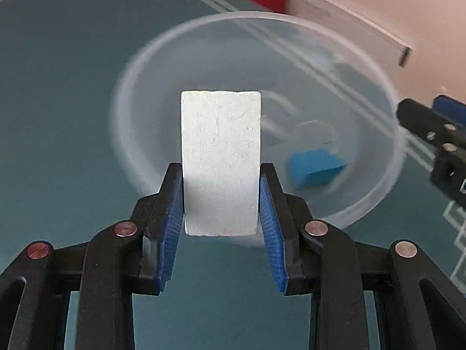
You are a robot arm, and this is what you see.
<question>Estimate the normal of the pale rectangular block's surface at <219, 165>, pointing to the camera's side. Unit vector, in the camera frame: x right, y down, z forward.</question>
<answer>x=0.03, y=0.31, z=-0.95</answer>
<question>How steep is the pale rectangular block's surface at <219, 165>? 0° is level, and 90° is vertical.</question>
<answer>47 degrees.</answer>
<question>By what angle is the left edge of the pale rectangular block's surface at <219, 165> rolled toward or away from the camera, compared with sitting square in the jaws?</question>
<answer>1 degree away from the camera.</answer>
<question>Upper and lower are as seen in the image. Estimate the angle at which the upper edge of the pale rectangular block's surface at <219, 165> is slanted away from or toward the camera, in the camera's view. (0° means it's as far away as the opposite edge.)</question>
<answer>16 degrees toward the camera.</answer>
